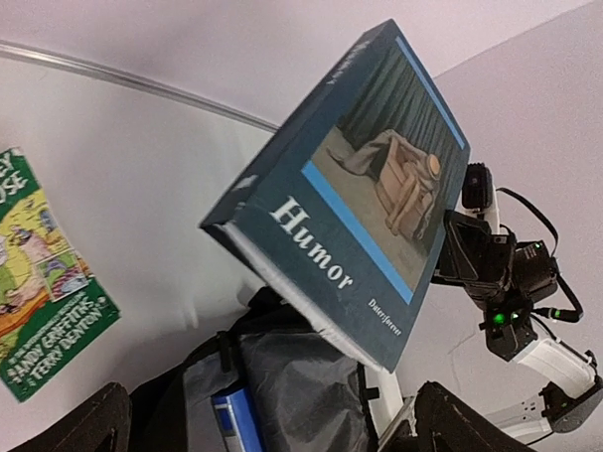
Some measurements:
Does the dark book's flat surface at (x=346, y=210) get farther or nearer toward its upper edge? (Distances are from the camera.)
Farther.
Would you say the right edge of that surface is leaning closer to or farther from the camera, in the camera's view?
Farther.
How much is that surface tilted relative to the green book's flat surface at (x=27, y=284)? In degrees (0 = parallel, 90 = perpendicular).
21 degrees.
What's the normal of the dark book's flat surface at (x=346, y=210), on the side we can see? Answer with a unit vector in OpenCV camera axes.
x=0.64, y=-0.08, z=-0.77
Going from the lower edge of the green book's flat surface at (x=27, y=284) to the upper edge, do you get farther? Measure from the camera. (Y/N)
Y
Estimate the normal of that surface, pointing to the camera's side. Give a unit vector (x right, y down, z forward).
x=0.77, y=-0.33, z=-0.54
